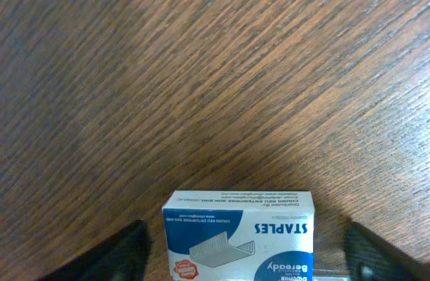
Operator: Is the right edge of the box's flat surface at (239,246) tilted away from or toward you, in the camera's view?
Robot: toward me
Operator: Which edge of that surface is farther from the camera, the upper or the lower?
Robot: the lower edge
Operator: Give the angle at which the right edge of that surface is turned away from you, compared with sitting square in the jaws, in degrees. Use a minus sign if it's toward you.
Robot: -6
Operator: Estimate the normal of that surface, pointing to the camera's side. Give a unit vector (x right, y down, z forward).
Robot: (-0.23, 0.25, -0.94)
